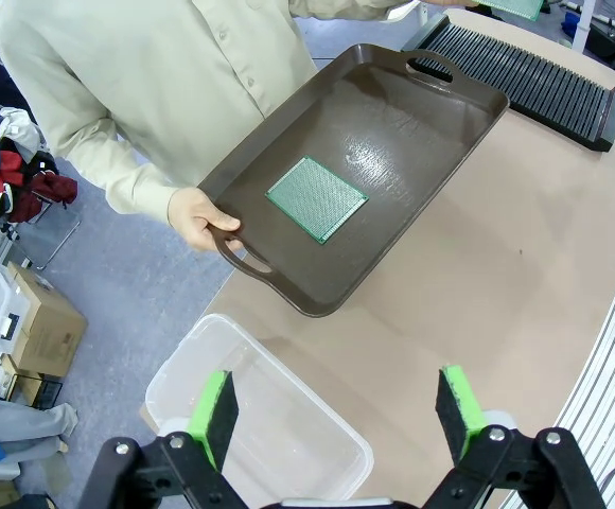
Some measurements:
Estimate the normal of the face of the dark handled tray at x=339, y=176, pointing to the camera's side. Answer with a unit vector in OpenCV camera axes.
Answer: x=-0.36, y=-0.37, z=-0.86
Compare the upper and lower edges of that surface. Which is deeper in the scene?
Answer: Upper.
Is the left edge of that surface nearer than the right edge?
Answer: No.
